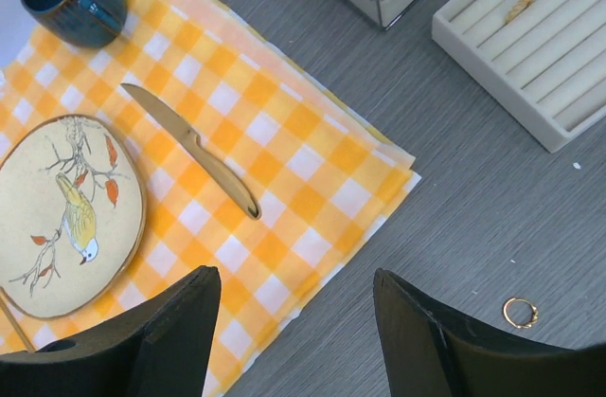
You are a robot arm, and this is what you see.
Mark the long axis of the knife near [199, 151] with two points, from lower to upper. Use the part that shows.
[262, 215] and [127, 78]
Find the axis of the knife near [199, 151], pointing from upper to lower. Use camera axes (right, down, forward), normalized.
[0.68, 0.64, -0.35]
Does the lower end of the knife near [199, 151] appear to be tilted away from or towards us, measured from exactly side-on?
Towards us.
